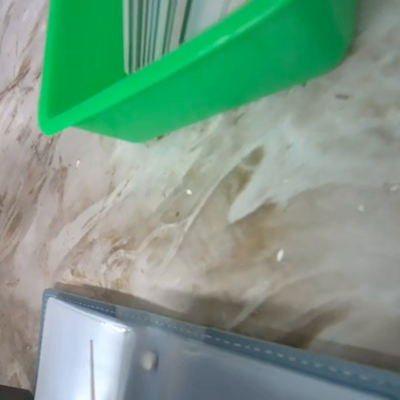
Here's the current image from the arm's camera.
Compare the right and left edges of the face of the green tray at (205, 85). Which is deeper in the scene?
Right
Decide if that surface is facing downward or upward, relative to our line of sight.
Down
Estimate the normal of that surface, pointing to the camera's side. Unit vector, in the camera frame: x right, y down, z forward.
[0.08, 0.99, -0.09]
